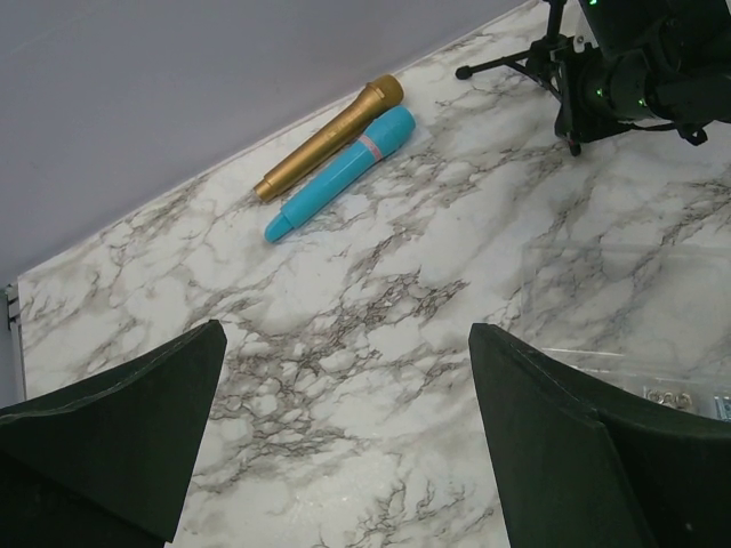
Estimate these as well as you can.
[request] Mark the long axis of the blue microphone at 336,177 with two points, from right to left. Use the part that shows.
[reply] 410,113 and 265,239
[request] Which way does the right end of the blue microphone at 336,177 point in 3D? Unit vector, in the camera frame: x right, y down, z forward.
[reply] [0.75, -0.66, 0.01]
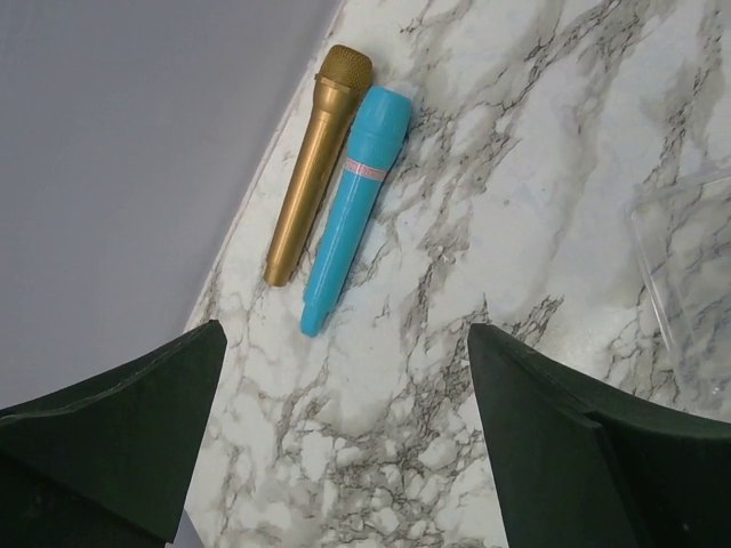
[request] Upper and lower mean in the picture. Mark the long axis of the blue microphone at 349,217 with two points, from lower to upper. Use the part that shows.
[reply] 307,335 and 392,91
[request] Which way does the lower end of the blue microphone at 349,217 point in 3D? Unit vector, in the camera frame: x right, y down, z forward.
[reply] [-0.33, 0.88, 0.32]
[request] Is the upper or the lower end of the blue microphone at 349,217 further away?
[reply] lower
